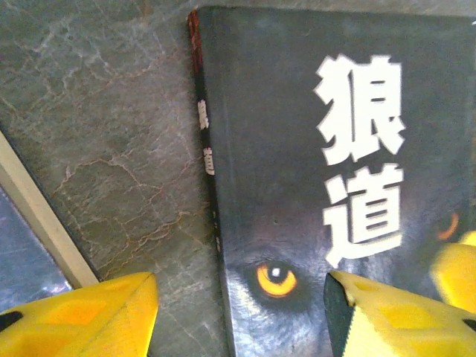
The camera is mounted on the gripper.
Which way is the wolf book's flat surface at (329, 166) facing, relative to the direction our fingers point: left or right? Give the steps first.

Normal (right, down, forward): [0.36, 0.12, -0.93]
Fingers: [0.00, -0.43, 0.90]
Result: right

